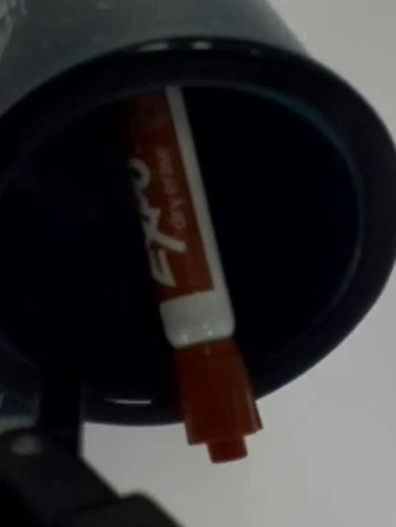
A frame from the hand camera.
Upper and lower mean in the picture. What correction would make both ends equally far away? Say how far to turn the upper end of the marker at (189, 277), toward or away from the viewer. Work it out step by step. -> Ends: upper (150, 92); lower (227, 462)
Axis, lower to upper (right, down, forward): [-0.20, -0.98, 0.06]
Result: turn it toward the viewer by 3°
